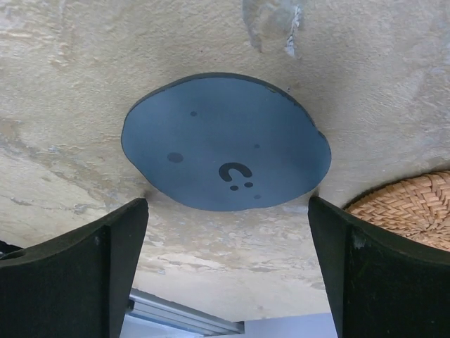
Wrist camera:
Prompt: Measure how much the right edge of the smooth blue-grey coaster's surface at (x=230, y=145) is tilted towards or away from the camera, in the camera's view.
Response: towards by 3°

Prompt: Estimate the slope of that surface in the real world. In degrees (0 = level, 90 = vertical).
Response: 1°

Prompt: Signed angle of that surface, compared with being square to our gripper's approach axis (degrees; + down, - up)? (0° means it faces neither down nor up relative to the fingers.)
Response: 0

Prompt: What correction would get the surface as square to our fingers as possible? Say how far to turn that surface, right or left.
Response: turn it right by 2°

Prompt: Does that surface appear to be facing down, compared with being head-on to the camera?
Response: yes

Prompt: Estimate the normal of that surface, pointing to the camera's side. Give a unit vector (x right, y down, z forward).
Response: (-0.05, 0.77, -0.63)

